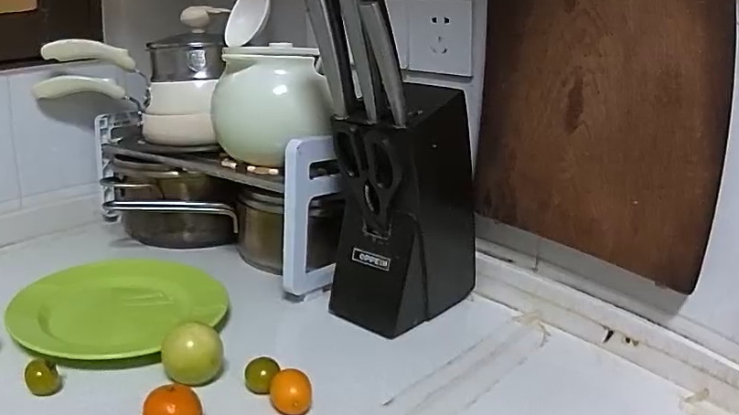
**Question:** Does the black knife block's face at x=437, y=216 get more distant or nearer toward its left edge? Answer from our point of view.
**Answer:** Nearer.

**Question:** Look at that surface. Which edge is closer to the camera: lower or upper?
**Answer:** Upper.

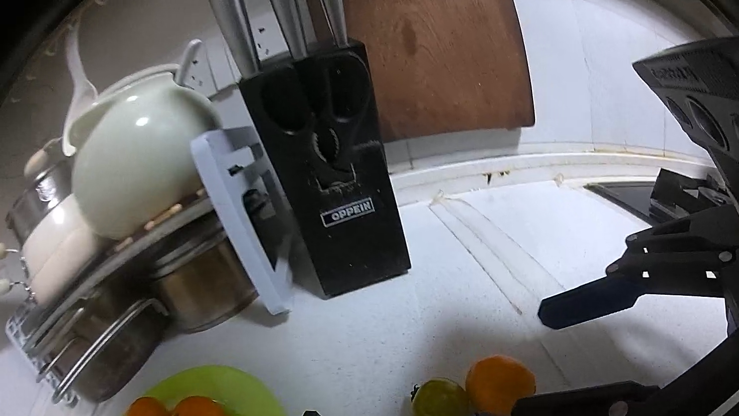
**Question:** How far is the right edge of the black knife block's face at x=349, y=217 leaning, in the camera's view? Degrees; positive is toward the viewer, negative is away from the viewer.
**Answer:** -4

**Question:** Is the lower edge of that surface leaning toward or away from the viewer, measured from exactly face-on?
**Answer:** Away.

